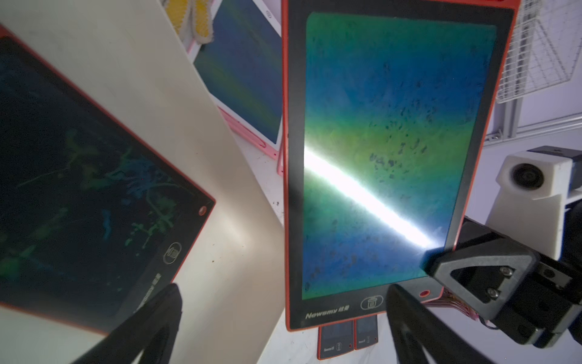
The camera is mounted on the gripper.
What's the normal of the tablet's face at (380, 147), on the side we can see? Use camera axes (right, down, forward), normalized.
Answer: (0.22, 0.32, -0.92)
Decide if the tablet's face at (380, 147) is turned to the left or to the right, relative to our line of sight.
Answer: To the right.
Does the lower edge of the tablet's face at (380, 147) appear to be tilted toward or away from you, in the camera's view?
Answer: Away from me.
